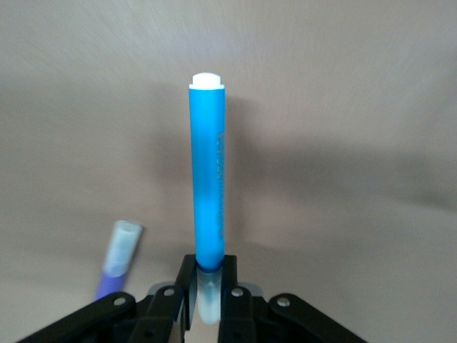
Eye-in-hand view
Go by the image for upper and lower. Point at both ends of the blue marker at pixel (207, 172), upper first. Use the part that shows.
(205, 73) and (210, 272)

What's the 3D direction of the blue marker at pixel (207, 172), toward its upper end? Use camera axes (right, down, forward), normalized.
[0.00, -0.93, -0.36]

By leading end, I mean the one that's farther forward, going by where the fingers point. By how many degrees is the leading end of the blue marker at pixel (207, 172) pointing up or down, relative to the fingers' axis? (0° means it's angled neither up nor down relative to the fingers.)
Down by 76 degrees

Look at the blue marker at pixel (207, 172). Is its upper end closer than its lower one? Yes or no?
Yes

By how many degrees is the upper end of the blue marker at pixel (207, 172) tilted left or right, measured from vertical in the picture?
Left by 1 degree

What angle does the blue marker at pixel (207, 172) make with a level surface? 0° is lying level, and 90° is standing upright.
6 degrees

